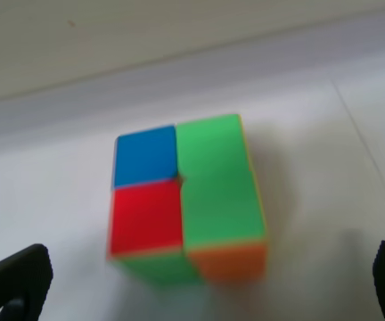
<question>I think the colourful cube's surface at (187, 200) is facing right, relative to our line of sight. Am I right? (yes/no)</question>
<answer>No.</answer>
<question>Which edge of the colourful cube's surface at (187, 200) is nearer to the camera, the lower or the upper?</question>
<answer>Lower.</answer>
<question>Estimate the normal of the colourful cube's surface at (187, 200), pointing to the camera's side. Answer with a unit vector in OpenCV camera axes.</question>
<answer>(-0.19, -0.57, -0.80)</answer>
